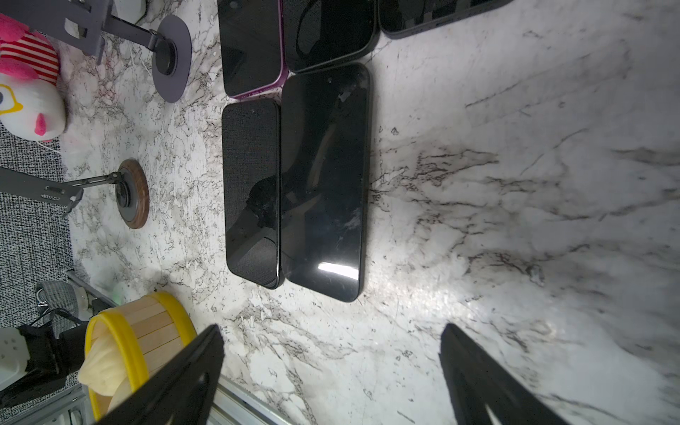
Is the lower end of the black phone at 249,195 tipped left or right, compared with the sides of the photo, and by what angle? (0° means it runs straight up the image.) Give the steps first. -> Ends: lower 248,291; upper 250,96
Result: 1° left
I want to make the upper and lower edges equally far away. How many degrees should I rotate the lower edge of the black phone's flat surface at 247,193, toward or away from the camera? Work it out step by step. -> Normal (right, down, forward): x=-0.48, y=0.13, z=-0.87
Result: turn it 6° toward the camera
